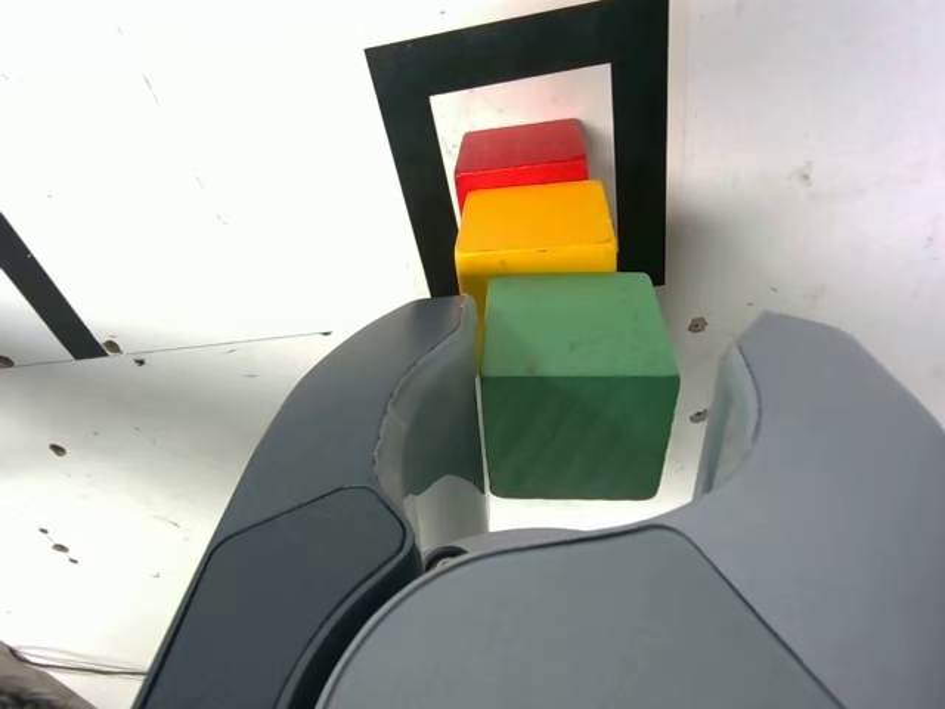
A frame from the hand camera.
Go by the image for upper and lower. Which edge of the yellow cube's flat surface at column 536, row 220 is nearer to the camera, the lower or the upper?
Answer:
Lower.
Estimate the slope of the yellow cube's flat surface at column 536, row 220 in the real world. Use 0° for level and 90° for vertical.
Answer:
89 deg.
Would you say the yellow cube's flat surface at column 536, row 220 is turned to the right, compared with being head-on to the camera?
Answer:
No.
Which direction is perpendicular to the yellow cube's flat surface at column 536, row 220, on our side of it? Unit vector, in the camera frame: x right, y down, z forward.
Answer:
(-0.14, -0.76, -0.63)
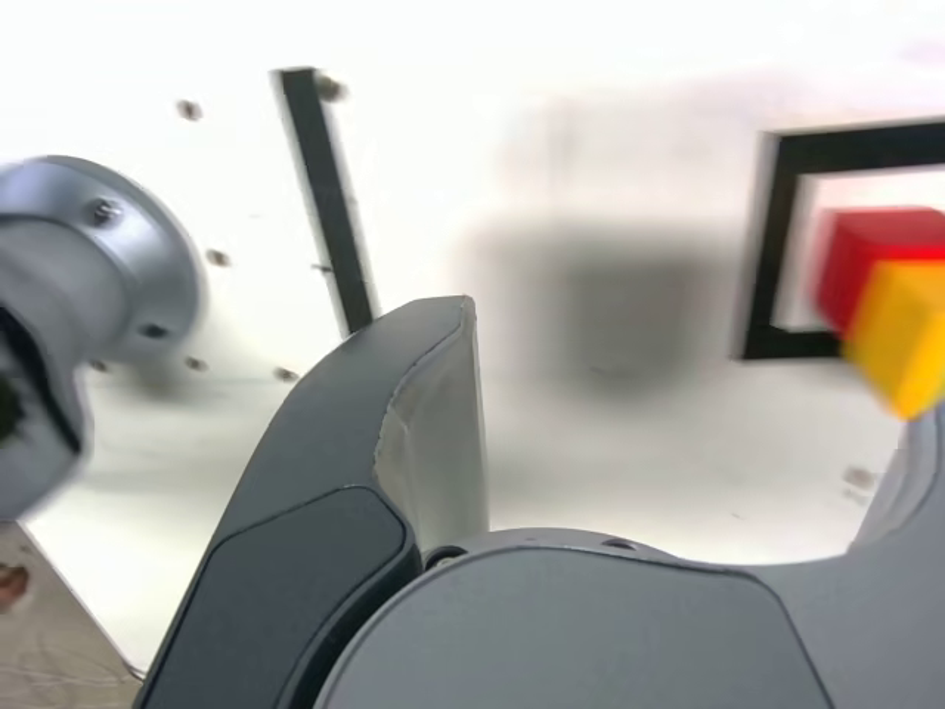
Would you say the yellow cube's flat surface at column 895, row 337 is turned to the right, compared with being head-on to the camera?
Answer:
No.
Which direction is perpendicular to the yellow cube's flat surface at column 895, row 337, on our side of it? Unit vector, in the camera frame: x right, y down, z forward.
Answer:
(-0.99, 0.00, 0.11)
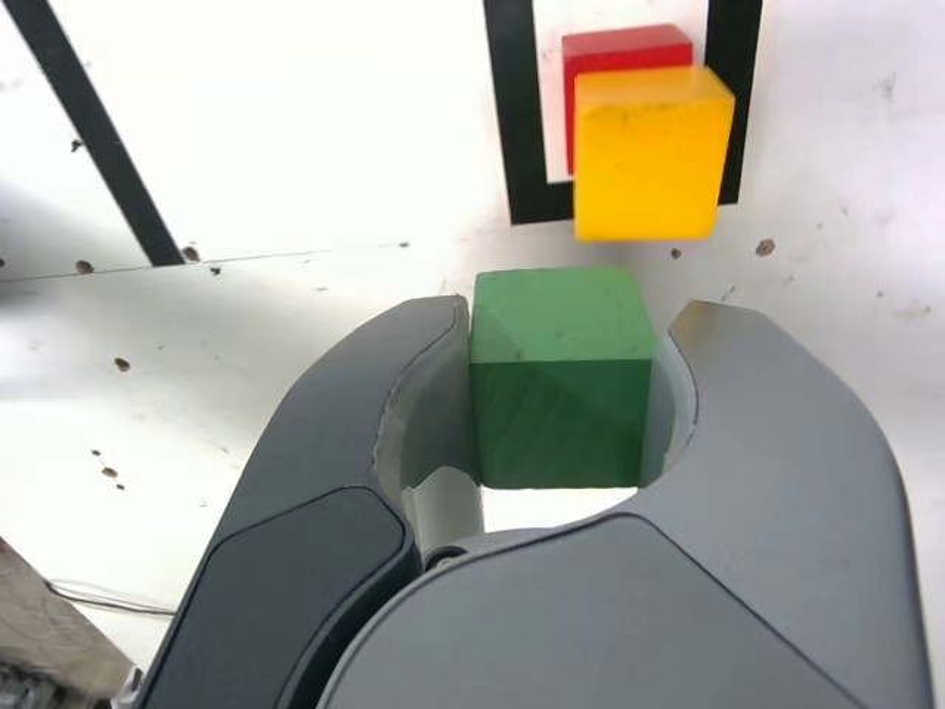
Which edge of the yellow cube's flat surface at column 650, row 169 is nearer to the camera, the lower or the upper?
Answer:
Upper.
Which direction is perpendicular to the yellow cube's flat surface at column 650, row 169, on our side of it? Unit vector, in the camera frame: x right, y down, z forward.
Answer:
(-0.12, 0.61, -0.78)
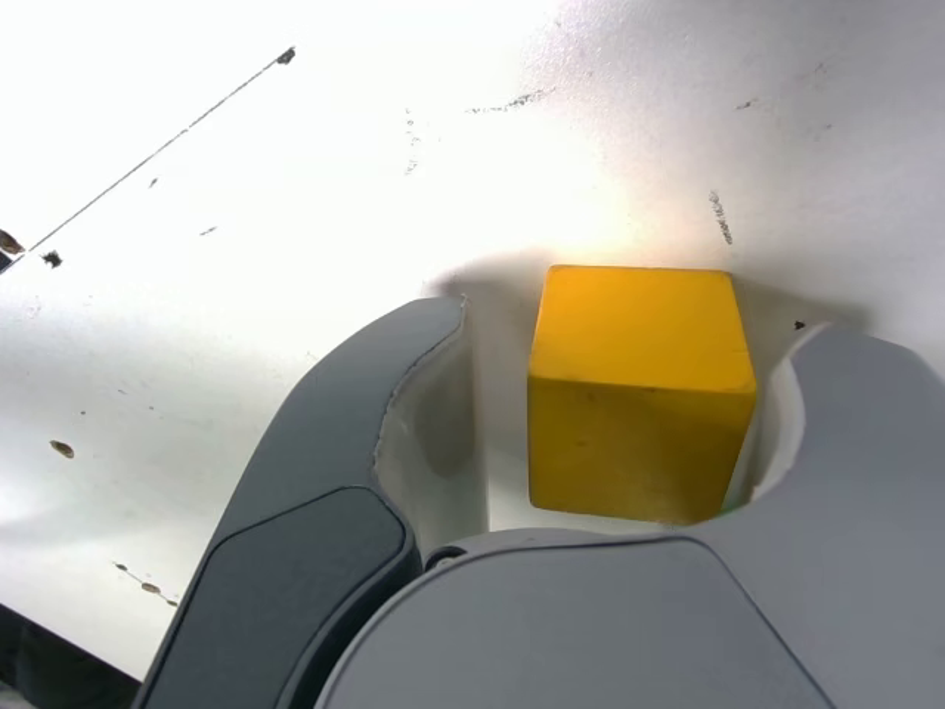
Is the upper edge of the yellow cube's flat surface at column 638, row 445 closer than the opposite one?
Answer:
Yes.
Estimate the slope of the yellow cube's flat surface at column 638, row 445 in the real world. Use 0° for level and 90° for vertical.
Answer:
6 deg.
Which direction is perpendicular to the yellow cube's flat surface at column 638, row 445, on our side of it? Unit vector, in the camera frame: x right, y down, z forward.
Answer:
(-0.23, 0.56, -0.79)
